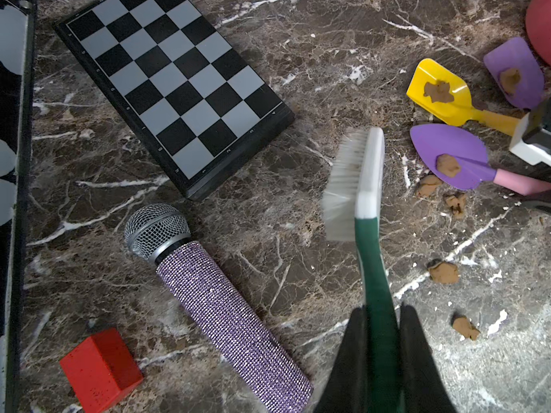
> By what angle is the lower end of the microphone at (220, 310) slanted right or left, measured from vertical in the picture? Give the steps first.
Ends: lower (300, 412); upper (139, 209)
Result: right by 38°
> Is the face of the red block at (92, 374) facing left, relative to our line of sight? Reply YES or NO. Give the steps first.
Normal (right, down, forward): x=-0.27, y=-0.17, z=-0.95
Result: YES
